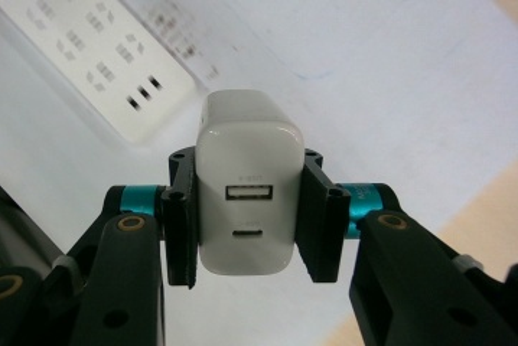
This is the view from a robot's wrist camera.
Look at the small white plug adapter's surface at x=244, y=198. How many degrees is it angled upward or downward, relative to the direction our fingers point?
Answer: Downward by 2 degrees.
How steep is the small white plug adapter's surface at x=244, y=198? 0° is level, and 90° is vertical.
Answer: 20 degrees.
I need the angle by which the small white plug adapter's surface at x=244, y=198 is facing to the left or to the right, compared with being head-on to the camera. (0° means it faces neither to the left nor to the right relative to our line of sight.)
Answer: To the right by 7 degrees.
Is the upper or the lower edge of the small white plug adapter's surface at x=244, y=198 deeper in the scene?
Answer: The lower edge.
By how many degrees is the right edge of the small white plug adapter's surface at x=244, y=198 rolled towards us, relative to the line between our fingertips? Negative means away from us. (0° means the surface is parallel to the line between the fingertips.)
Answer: -1
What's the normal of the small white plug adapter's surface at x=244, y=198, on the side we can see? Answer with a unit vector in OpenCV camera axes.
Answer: x=0.16, y=0.34, z=-0.93
